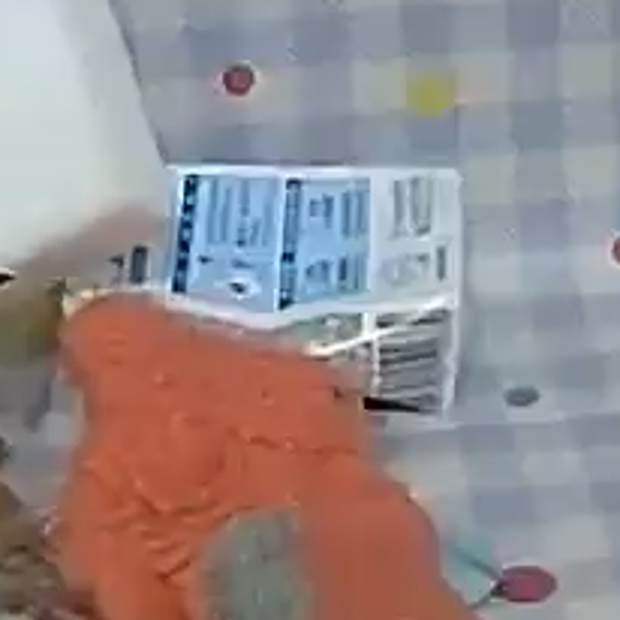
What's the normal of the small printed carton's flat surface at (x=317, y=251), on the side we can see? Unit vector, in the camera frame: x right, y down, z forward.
x=-0.10, y=-0.75, z=-0.66
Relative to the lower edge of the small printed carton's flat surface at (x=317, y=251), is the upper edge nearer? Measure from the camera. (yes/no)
No.
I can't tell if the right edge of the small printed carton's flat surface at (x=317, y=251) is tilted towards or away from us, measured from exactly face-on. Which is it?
Towards us.
